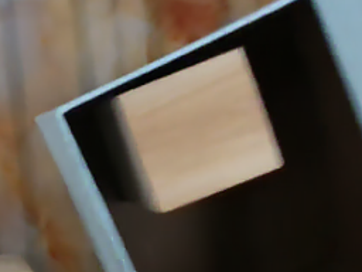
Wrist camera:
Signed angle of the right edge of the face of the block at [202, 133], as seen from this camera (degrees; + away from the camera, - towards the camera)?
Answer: 21
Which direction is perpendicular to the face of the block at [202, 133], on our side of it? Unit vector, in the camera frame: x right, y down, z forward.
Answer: [0.33, 0.01, -0.94]
